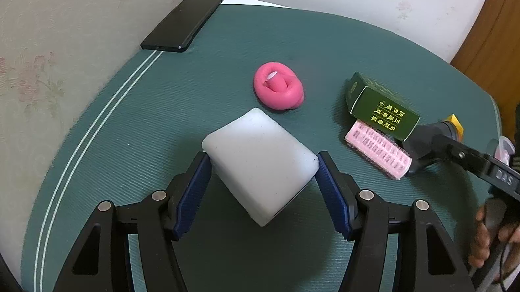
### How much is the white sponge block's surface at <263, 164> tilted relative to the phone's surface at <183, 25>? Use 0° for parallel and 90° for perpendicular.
4°

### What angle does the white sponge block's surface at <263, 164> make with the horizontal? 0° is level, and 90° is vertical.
3°

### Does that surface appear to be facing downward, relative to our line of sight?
no

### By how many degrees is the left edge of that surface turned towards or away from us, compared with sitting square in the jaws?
towards by 4°

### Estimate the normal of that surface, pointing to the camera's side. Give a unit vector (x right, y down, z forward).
[0.06, -0.46, -0.88]

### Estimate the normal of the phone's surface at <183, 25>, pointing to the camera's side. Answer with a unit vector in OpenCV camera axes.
[0.06, -0.41, -0.91]

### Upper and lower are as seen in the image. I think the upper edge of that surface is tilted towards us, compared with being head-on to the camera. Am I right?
no

